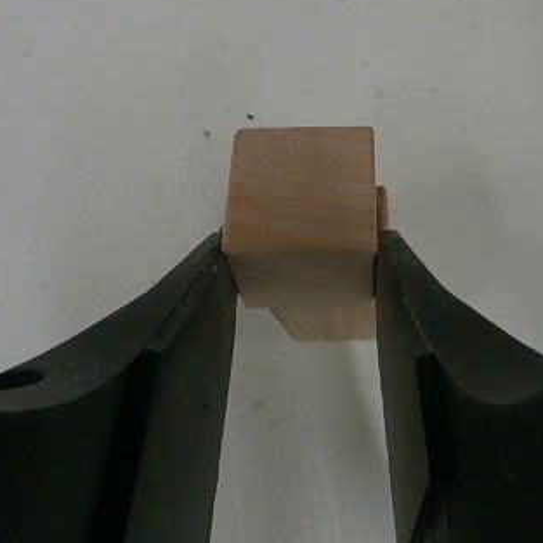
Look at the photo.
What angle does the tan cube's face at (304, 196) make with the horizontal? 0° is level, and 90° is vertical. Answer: 7 degrees
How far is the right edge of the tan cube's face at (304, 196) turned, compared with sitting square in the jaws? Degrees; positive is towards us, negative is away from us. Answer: 4
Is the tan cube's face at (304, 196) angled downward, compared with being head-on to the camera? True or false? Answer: false
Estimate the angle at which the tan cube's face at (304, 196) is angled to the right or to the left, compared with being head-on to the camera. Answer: left by 7 degrees
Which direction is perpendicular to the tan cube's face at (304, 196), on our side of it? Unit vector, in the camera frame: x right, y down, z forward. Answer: (-0.16, -0.36, -0.92)
